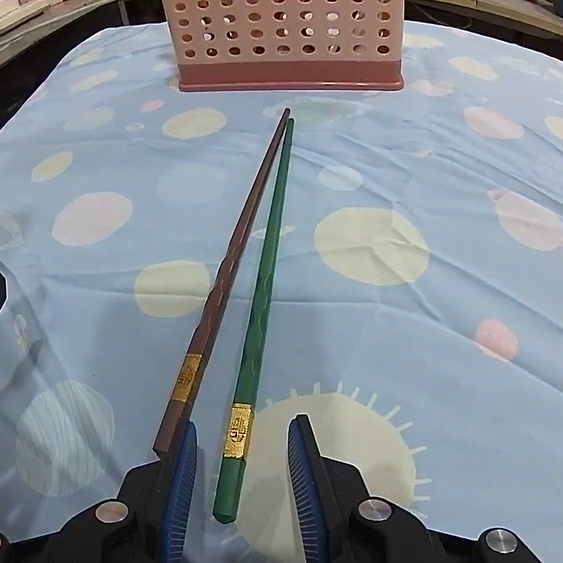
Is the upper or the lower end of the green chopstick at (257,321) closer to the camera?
lower
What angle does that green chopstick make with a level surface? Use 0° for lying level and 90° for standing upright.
1 degree
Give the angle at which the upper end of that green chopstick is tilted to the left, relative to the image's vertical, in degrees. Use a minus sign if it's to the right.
-10
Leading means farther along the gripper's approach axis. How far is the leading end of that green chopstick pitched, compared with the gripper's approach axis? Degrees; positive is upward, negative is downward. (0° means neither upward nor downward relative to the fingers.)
40
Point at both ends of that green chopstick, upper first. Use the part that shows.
(290,118) and (222,523)
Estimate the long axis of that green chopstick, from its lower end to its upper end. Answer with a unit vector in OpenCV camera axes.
[0.10, -0.75, 0.66]
